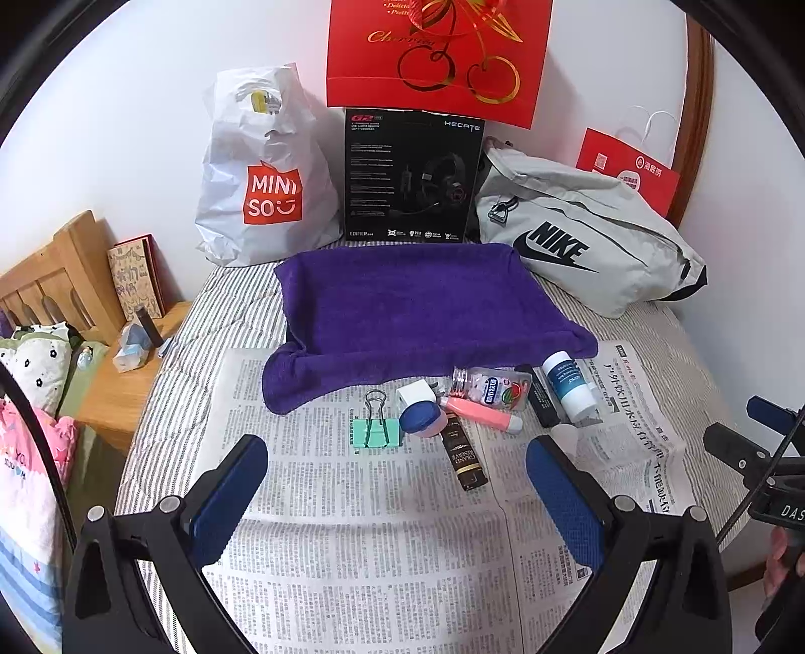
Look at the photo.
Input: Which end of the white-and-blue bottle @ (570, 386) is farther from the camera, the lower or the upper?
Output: the upper end
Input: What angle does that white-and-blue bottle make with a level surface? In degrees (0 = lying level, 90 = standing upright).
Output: 3 degrees
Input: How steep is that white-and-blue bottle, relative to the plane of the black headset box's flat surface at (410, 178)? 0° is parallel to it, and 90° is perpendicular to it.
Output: 84 degrees
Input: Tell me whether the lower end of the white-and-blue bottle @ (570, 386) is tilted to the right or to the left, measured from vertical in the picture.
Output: to the right
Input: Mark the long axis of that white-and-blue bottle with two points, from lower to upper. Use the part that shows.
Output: (585, 418) and (553, 354)
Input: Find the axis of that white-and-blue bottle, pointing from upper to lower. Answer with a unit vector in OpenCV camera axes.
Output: (0.17, 0.72, -0.67)
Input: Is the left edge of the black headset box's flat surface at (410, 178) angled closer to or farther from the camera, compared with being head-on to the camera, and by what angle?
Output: closer to the camera by 6 degrees
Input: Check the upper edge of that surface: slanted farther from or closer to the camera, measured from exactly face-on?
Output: closer to the camera
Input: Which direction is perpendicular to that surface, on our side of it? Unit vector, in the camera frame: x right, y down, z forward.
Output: (0.07, 0.70, -0.71)
